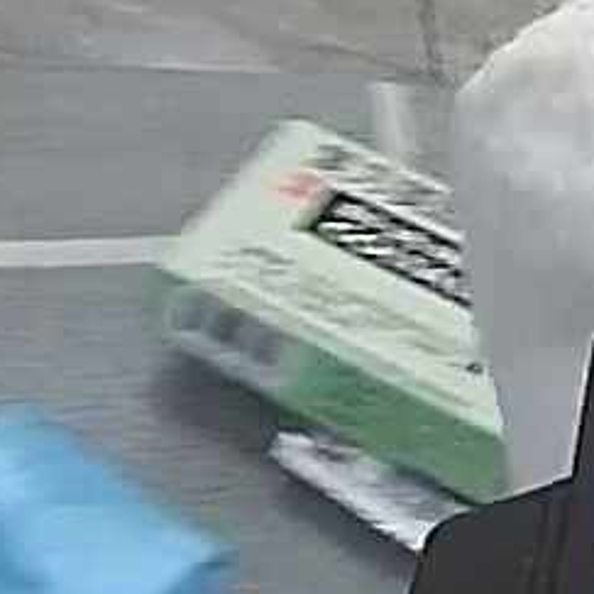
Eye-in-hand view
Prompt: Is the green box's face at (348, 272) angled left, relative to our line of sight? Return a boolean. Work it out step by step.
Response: Normal (right, down, forward): (0.22, -0.72, -0.66)
Result: false

